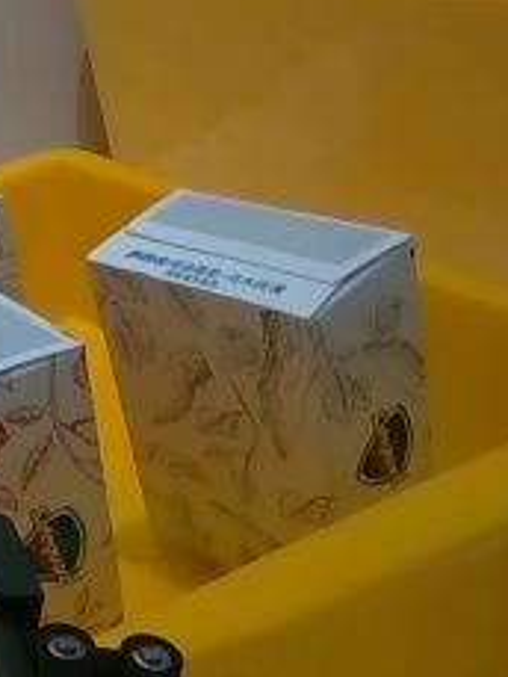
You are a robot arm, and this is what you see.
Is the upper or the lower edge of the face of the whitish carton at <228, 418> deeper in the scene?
Lower

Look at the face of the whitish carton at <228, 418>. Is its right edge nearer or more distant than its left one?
Nearer

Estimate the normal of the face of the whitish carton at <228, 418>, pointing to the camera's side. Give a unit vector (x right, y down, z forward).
(-0.58, 0.53, -0.62)

